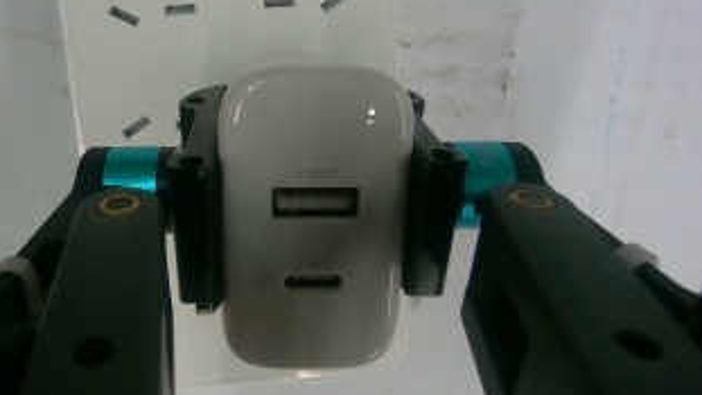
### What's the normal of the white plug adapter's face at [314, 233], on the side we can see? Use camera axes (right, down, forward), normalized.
(0.16, 0.30, -0.94)

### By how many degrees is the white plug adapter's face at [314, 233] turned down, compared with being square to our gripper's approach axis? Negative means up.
-6

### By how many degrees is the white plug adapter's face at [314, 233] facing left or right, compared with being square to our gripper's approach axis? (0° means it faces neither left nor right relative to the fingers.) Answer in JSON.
{"direction": "left", "degrees": 1}

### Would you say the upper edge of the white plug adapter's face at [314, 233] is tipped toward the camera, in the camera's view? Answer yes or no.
Yes

